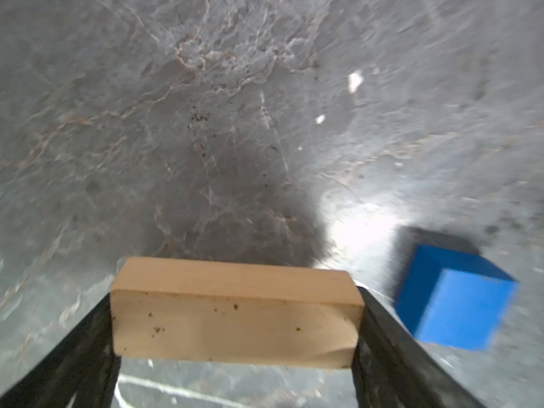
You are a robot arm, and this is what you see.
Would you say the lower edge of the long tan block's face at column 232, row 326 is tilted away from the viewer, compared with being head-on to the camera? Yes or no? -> Yes
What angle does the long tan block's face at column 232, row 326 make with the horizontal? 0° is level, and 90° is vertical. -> 1°
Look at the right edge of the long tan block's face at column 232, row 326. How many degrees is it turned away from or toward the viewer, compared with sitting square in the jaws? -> Toward by 1°
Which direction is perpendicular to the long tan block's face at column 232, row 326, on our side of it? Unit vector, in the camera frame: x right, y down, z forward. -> x=0.12, y=0.40, z=-0.91
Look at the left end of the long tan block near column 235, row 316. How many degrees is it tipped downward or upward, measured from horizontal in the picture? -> Up by 6°
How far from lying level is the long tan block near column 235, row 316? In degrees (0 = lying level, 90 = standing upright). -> 2°
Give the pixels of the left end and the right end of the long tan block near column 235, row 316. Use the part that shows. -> column 107, row 303 and column 367, row 329
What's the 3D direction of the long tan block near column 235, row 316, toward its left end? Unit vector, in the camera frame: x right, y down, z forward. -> x=-0.99, y=-0.09, z=-0.15
